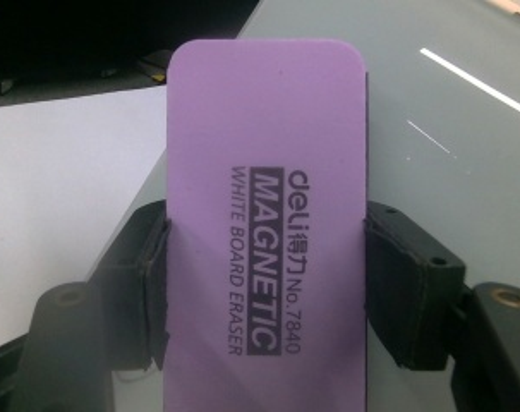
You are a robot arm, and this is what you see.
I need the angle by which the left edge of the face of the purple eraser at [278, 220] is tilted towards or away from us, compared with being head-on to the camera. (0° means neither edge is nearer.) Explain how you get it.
Normal (right, down, forward): (0.05, -0.06, -1.00)
Result: Towards by 6°
